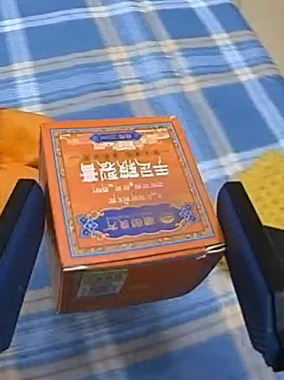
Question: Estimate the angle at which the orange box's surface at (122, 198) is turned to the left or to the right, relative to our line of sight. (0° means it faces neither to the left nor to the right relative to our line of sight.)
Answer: right by 9 degrees

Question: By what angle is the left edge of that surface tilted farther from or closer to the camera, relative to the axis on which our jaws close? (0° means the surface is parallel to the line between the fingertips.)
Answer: closer by 9 degrees

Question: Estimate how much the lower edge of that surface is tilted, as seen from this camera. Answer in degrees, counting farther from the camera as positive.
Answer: -29

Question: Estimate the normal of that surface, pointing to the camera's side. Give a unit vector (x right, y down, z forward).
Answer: x=0.18, y=-0.49, z=-0.85

